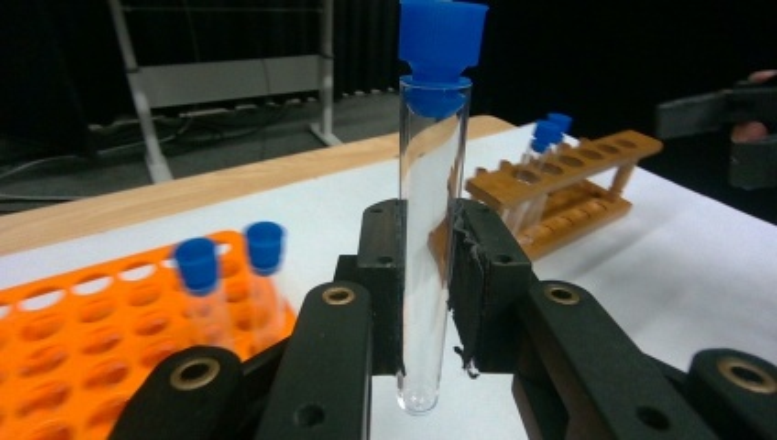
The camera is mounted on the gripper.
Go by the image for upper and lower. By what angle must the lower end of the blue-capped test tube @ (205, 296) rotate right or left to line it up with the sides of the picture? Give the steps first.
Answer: Ends: lower (220, 353); upper (191, 239)
Result: Turn it left by 14°.
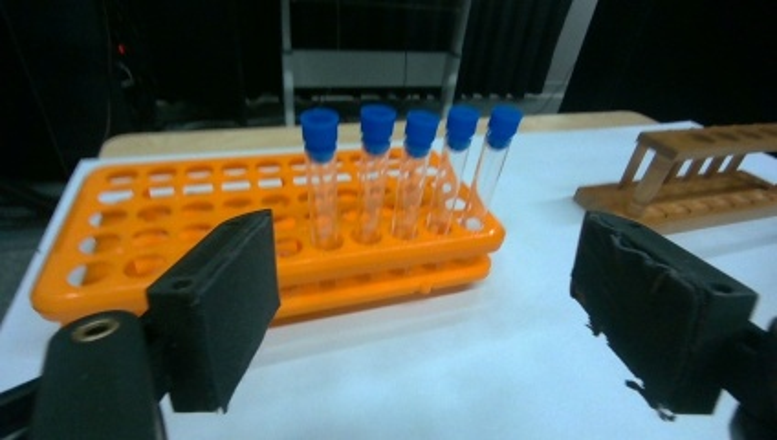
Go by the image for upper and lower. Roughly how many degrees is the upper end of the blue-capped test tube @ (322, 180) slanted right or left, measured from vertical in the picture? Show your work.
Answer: Ends: upper (321, 109); lower (324, 248)
Result: Left by 1°.
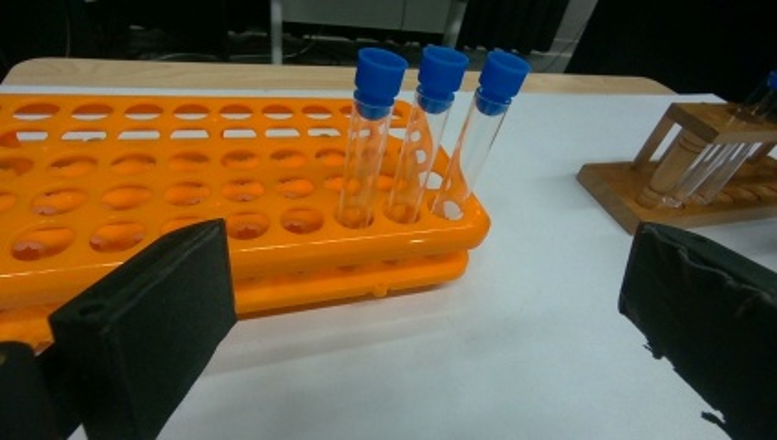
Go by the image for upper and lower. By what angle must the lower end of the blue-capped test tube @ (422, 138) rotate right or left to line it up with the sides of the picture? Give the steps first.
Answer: Ends: lower (398, 221); upper (447, 48)
Result: Turn it right by 16°.
